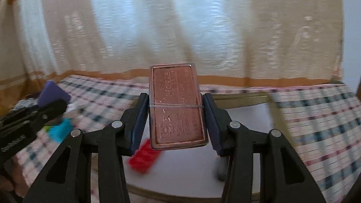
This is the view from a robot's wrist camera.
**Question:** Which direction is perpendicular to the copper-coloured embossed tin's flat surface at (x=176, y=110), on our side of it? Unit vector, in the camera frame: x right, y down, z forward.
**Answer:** [0.03, -0.37, -0.93]

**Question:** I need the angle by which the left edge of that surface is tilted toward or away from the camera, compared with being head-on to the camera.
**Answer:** 0 degrees

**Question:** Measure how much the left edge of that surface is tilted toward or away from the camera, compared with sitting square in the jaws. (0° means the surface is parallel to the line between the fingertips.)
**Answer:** 1 degree away from the camera

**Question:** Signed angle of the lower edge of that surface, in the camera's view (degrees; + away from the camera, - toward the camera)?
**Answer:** -18

